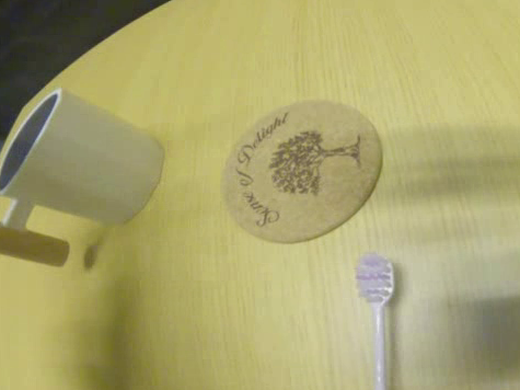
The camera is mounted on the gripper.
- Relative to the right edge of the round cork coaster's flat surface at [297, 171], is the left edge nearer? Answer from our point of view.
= No.
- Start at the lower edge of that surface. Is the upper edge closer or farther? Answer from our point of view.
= Farther.
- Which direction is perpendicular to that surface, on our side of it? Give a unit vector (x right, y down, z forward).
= [-0.49, -0.39, -0.78]
